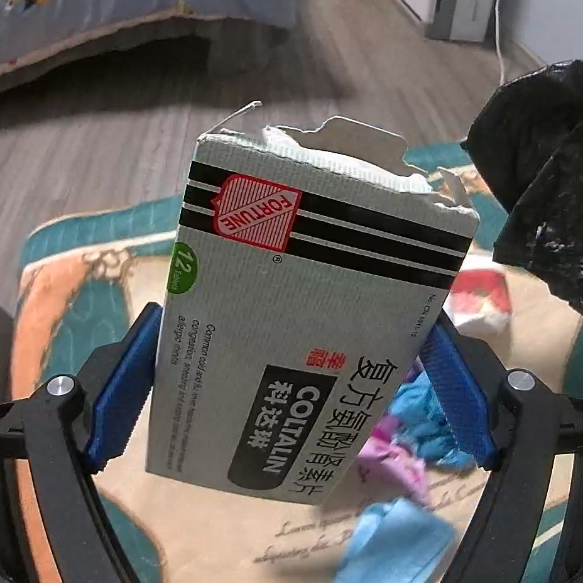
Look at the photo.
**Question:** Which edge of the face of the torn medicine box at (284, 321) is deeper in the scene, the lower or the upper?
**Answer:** Lower.

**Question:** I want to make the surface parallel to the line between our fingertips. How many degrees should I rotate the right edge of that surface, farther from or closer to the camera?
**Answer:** Turn it closer to the camera by 2°.

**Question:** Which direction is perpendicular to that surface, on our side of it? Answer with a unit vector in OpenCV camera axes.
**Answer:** [0.04, 0.46, -0.88]

